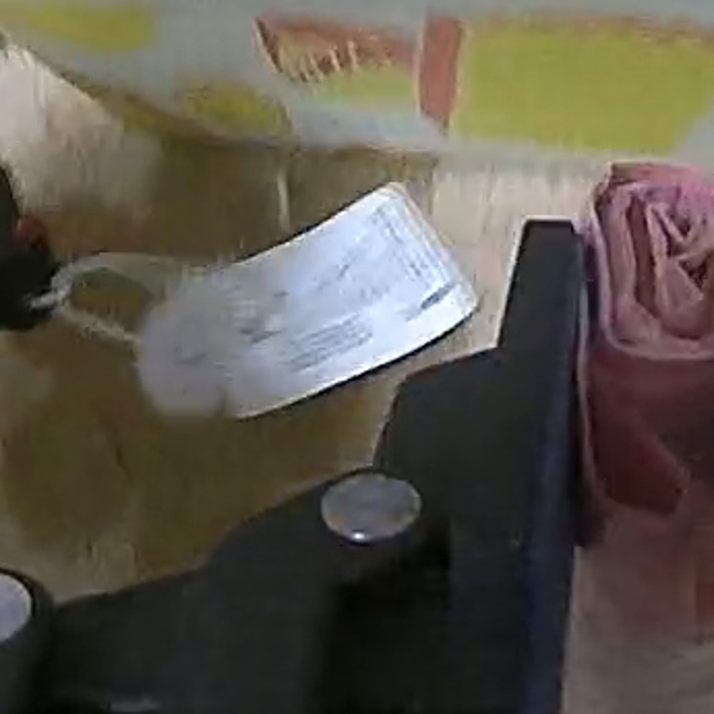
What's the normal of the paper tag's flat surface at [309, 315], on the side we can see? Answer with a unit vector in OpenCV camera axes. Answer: (-0.47, -0.29, -0.83)
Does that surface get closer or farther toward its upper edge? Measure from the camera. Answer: Farther.
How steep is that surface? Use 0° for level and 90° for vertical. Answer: 0°.
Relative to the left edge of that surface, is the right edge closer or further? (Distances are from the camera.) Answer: Closer.
